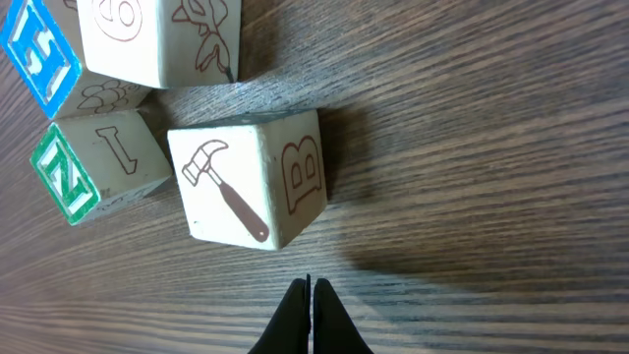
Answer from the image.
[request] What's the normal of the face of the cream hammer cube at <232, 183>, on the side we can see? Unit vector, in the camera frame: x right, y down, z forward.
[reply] x=-0.40, y=0.30, z=-0.86
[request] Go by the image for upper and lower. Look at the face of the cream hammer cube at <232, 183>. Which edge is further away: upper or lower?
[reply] the lower edge
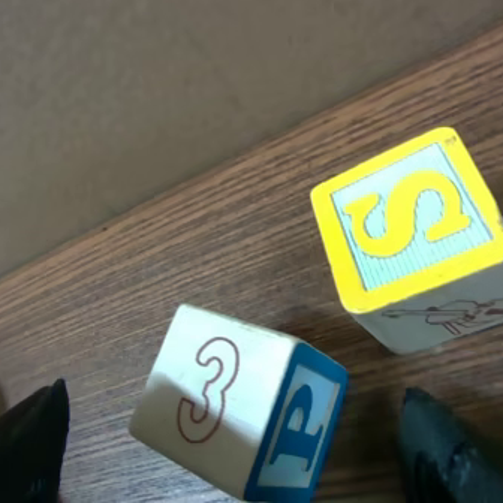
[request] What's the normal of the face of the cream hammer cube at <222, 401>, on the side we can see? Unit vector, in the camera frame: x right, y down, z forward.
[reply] x=-0.49, y=-0.40, z=-0.77
